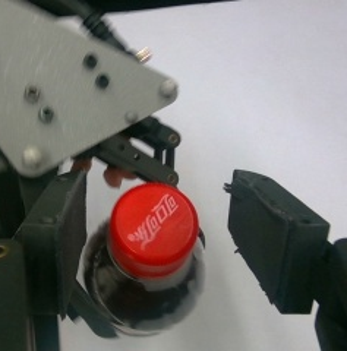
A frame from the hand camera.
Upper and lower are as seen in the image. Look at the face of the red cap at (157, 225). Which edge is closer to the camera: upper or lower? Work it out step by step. Normal (right, down, forward): [0.14, -0.37, -0.92]
Result: The lower edge
